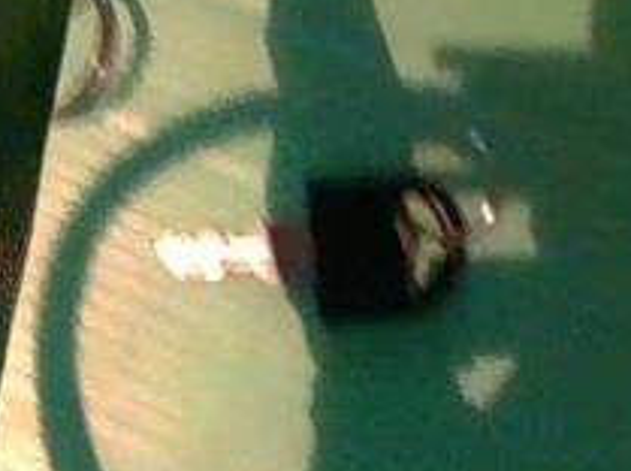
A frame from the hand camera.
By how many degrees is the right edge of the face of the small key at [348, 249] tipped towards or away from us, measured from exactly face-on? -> Towards by 1°.
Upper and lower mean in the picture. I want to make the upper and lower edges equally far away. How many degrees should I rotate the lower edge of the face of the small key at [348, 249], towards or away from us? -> Turn it away from us by 3°.
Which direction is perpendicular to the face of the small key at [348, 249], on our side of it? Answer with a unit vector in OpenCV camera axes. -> x=-0.04, y=-0.06, z=-1.00
